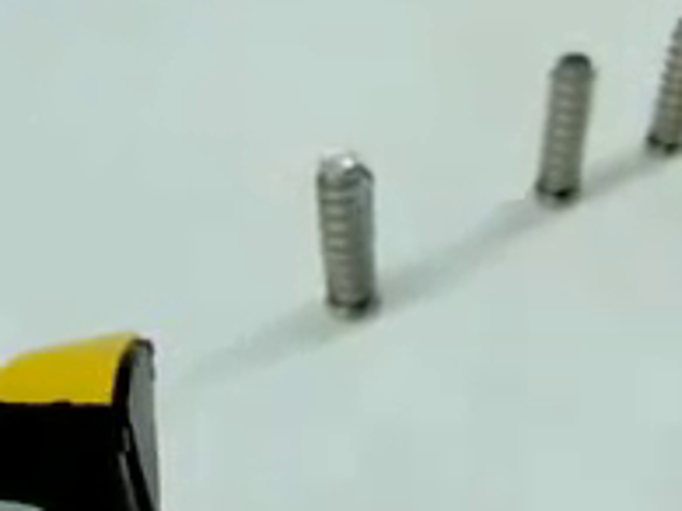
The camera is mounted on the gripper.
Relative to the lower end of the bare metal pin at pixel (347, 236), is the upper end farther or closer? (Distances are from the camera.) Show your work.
Ends: upper (344, 155); lower (352, 316)
Axis, lower to upper (right, down, forward): [-0.04, -0.69, -0.72]
Result: Closer.

